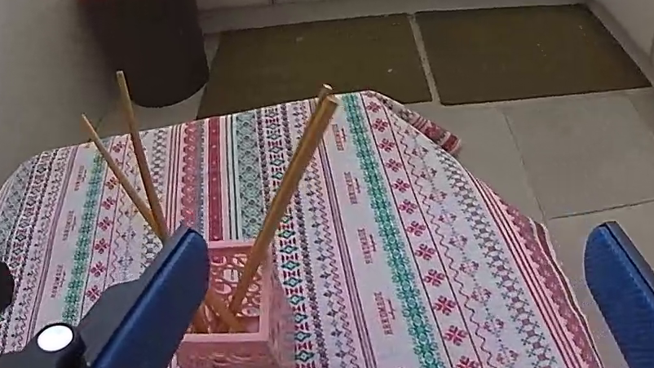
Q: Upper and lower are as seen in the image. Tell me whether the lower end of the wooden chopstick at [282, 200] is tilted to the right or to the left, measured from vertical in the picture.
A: Left.
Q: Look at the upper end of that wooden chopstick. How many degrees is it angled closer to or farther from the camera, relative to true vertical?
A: 6 degrees farther.
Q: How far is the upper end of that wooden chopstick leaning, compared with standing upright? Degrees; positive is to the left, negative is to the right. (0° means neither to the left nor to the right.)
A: -34
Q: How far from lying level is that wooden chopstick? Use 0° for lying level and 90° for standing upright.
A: 55 degrees.
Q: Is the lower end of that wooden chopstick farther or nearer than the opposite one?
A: Farther.
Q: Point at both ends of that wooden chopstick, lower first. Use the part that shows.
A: [232, 311] and [334, 88]
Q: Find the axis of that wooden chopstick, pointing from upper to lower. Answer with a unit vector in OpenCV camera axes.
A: x=-0.40, y=0.79, z=0.46
